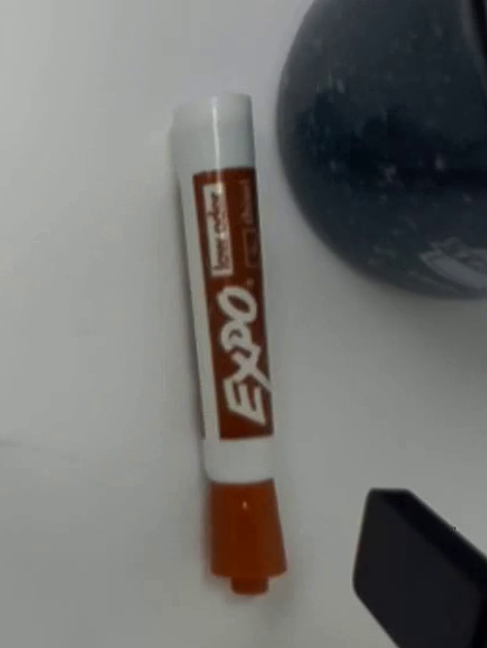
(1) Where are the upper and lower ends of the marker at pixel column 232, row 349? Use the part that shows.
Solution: column 214, row 95 and column 251, row 593
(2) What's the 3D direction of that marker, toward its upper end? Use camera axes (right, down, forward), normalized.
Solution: (-0.09, -1.00, 0.00)
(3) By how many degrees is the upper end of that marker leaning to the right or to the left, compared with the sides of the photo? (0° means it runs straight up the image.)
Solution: 4° left
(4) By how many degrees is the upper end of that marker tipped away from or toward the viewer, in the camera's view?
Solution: 1° toward
